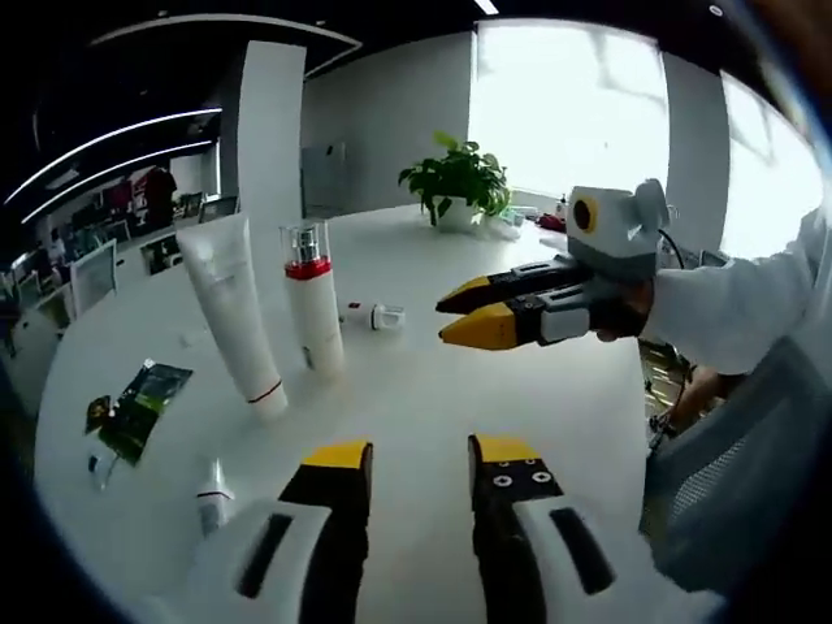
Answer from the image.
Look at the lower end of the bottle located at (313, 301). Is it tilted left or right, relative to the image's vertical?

right

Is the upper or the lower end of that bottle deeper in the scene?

lower

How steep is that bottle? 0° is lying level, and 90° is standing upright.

85°

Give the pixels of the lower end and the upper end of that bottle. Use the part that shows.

(327, 378) and (304, 223)

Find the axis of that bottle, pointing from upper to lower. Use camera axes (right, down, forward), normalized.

[0.00, 0.91, 0.42]

